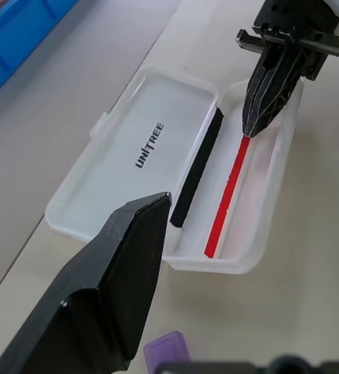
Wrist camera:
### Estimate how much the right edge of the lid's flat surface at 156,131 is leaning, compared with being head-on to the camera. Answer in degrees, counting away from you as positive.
6

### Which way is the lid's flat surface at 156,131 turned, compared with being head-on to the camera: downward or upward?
Up.

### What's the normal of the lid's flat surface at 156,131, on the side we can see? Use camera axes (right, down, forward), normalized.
x=0.10, y=-0.43, z=-0.89

